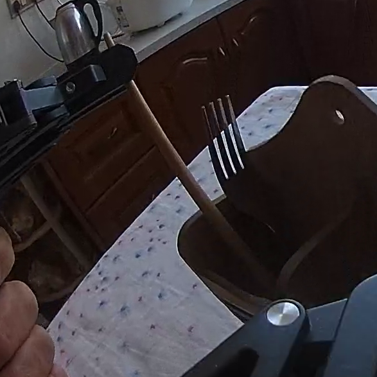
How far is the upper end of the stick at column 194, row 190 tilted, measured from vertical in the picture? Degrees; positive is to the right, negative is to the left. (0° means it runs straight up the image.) -36
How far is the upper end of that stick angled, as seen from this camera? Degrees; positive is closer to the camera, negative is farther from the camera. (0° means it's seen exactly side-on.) 2
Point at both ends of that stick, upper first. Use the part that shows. column 127, row 83 and column 276, row 287
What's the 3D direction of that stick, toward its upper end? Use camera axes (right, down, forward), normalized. [-0.61, -0.79, -0.02]
